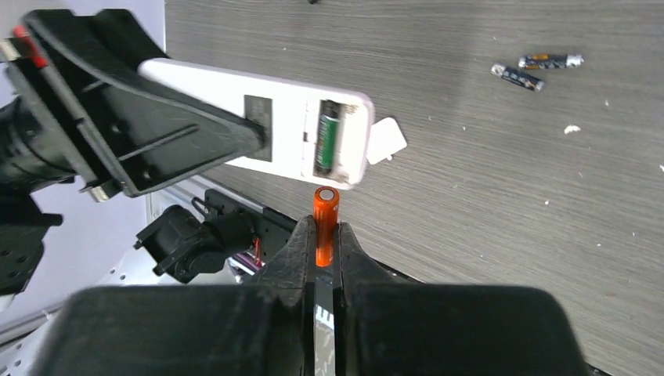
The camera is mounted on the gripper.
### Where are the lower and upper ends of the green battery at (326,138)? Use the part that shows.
(322,174) and (331,100)

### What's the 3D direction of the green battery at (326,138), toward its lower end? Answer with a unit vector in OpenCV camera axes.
[-0.12, 0.88, 0.46]

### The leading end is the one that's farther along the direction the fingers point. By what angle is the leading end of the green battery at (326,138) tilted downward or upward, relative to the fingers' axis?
Up by 67°.

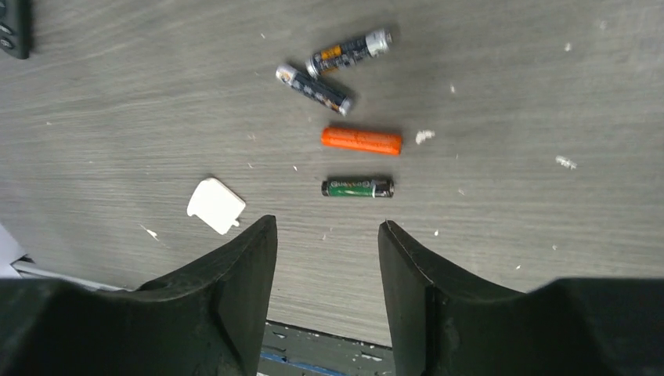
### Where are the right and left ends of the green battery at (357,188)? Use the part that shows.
(393,188) and (321,187)

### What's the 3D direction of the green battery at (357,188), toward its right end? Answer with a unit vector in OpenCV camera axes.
[0.91, 0.01, -0.42]

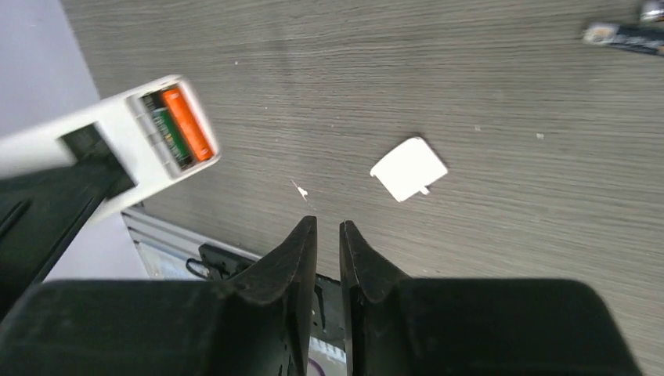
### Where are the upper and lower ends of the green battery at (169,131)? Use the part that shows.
(149,94) and (188,165)

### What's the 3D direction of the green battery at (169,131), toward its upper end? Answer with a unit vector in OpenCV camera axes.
[-0.34, -0.87, -0.36]

